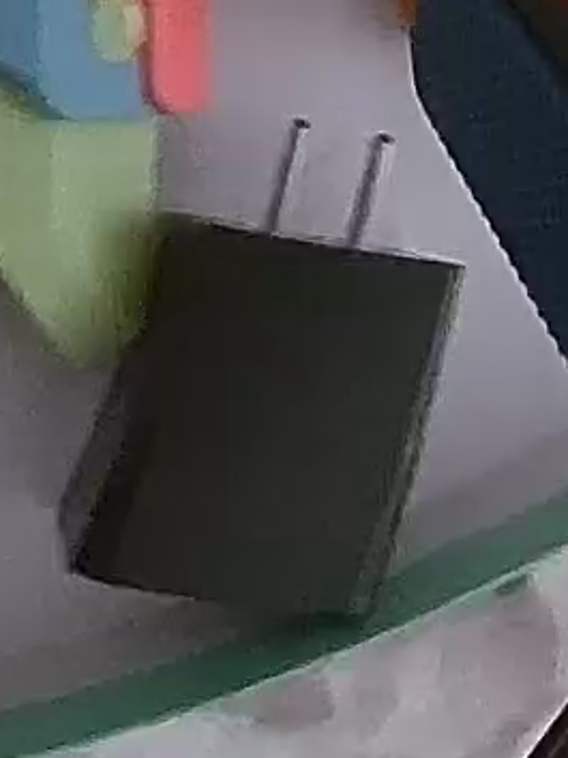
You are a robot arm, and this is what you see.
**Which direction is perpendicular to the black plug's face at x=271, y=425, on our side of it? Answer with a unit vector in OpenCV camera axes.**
x=0.22, y=0.17, z=-0.96

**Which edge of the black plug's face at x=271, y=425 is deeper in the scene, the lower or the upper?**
lower

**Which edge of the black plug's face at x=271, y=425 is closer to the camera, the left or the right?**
left

